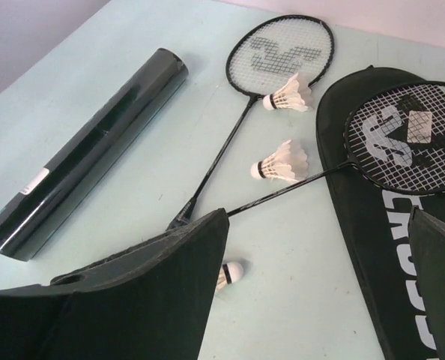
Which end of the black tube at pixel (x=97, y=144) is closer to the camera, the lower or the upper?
Lower
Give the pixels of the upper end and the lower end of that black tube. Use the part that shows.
(x=176, y=55) and (x=1, y=253)
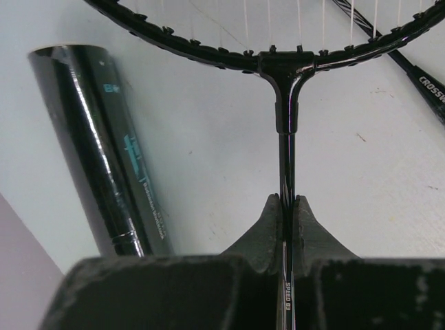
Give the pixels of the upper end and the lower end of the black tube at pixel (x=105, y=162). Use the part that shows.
(x=67, y=45) and (x=139, y=266)
